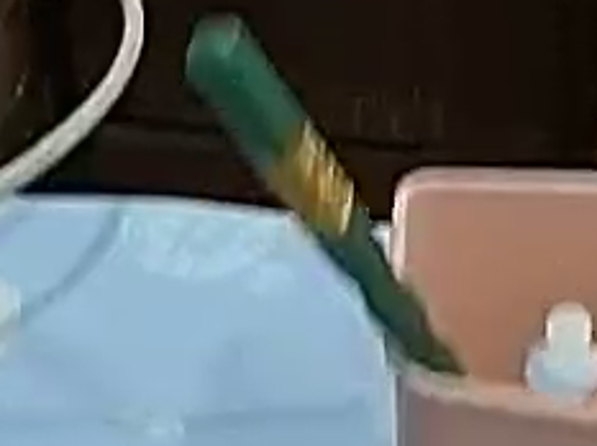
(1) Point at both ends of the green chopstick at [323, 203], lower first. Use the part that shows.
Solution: [449, 384] and [197, 22]
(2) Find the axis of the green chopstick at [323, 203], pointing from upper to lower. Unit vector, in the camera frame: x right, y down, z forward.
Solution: [0.41, 0.57, 0.71]
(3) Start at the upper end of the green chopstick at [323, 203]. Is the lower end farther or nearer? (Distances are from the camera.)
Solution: farther
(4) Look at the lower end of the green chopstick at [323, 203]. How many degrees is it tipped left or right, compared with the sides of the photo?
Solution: right by 35 deg
